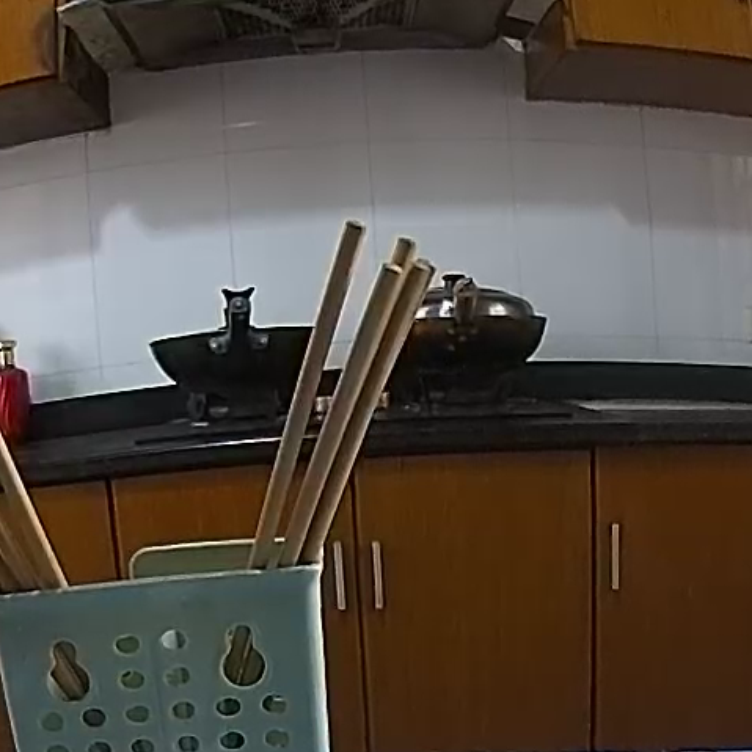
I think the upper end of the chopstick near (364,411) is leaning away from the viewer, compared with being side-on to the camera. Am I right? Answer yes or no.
no
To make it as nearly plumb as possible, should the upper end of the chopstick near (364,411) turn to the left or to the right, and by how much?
turn it left by 24°
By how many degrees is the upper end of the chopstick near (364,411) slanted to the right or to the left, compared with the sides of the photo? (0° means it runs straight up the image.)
right by 22°
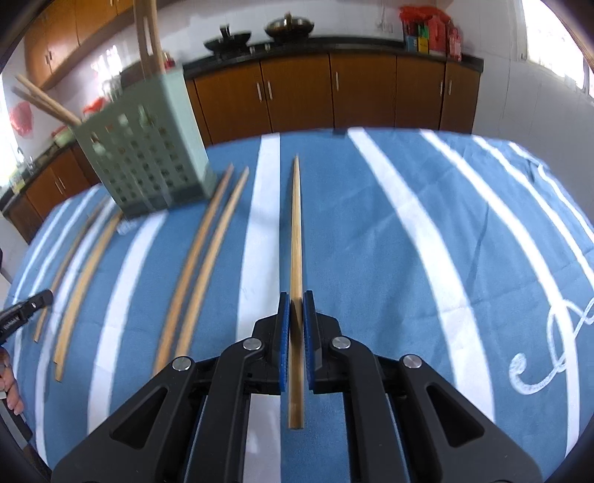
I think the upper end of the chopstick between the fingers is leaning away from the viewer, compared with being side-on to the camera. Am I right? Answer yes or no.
yes
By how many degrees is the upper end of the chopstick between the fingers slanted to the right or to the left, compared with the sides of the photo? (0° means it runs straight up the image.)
0°
